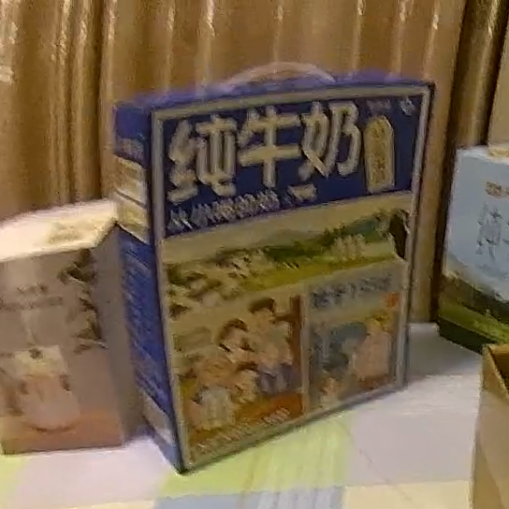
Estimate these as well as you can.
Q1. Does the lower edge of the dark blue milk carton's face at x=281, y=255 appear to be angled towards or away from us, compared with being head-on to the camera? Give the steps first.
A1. Normal (right, down, forward): [0.43, 0.25, -0.87]
Result: Away.

